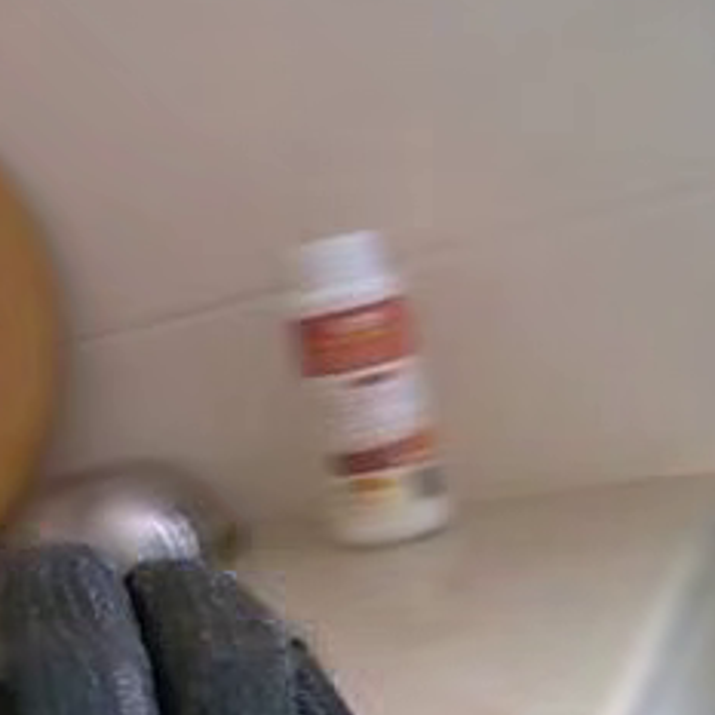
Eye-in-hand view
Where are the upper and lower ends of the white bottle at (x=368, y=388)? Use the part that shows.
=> (x=333, y=236) and (x=401, y=540)
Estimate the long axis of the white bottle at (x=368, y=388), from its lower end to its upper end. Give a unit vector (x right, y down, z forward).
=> x=-0.22, y=-0.98, z=0.01
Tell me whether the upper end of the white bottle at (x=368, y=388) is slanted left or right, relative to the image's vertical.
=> left
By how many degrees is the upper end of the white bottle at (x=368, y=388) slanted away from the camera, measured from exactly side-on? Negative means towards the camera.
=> -1
